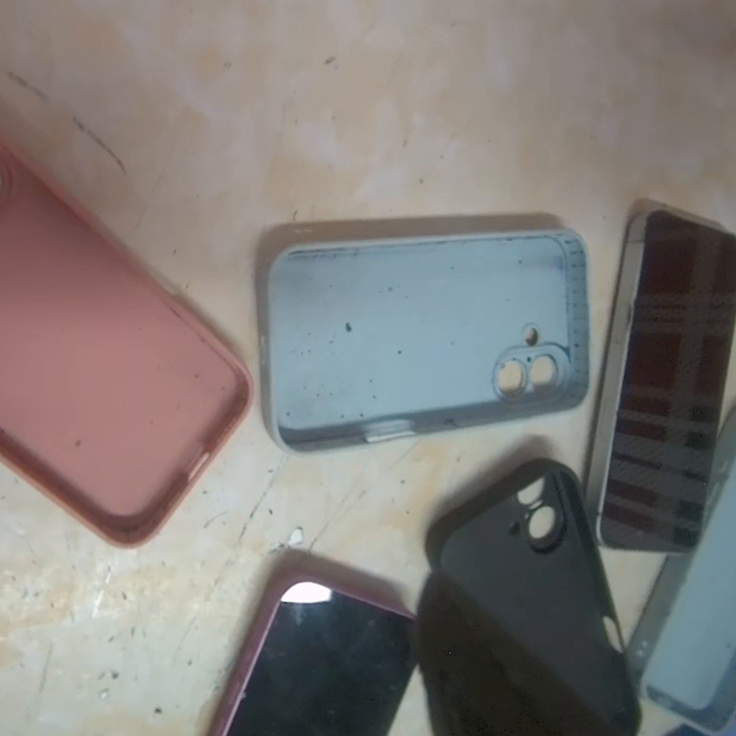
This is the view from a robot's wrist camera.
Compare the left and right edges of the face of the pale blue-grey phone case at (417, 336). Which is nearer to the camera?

Left

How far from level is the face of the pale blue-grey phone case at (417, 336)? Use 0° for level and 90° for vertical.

0°

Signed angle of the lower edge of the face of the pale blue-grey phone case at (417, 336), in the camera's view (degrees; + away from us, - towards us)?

8

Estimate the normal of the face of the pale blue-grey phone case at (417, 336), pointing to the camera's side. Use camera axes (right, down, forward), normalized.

(0.56, 0.15, -0.81)

